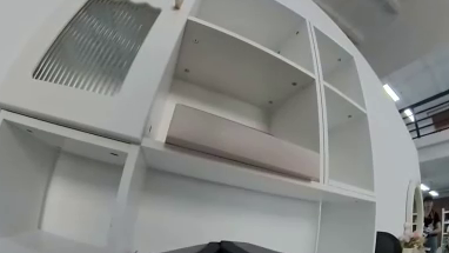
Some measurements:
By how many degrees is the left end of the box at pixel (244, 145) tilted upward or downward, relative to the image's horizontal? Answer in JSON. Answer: {"direction": "up", "degrees": 17}
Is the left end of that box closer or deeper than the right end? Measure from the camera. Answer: closer
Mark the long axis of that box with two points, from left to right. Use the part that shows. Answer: (169, 122) and (321, 169)
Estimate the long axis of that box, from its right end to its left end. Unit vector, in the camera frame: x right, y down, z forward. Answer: (-0.92, -0.30, -0.27)
